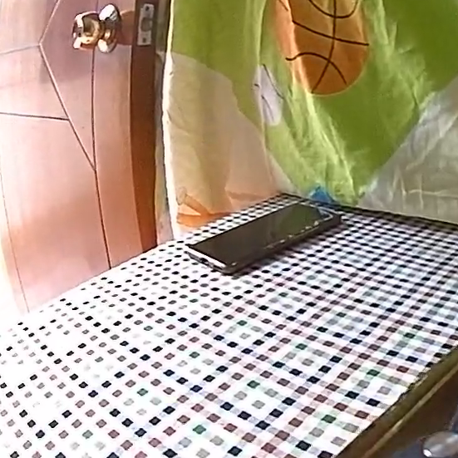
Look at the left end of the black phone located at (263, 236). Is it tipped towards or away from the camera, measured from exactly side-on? Towards.
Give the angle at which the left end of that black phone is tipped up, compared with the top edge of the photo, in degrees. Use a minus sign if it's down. -22
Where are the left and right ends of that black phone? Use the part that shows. (190, 266) and (337, 207)
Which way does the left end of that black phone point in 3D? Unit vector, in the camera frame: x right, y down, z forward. x=-0.84, y=0.28, z=-0.46
